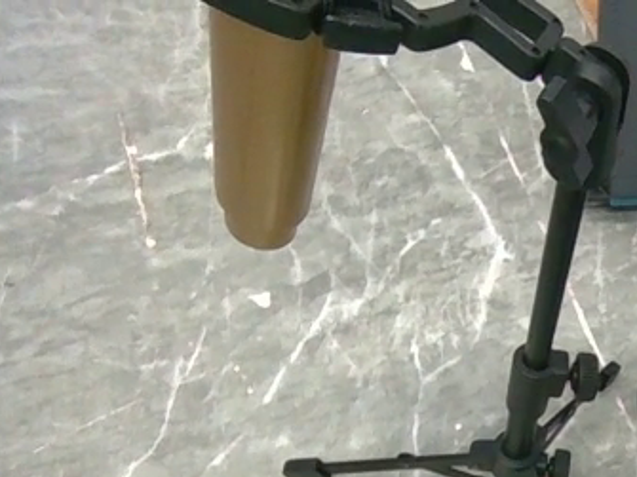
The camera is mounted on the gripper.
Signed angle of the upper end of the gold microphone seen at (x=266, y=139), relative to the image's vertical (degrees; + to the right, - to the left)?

7

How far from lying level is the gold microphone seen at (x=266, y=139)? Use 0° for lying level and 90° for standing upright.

76 deg

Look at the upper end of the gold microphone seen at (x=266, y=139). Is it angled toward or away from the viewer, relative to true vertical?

Toward

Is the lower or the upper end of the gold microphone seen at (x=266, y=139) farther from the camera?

Lower

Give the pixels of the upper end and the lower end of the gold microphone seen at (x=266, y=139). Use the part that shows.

(x=279, y=23) and (x=254, y=248)

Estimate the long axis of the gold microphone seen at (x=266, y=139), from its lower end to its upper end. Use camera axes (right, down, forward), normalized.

x=0.13, y=-0.50, z=-0.86

